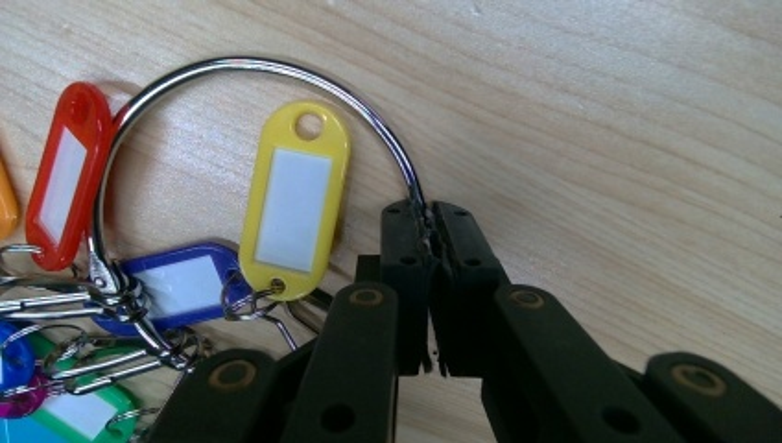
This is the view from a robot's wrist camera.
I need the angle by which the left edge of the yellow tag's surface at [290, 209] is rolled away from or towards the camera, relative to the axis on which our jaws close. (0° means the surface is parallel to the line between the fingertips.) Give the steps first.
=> Normal (right, down, forward): [0.00, 0.25, -0.97]
Line between the fingertips: [1.00, 0.01, 0.01]
Result: 0°.
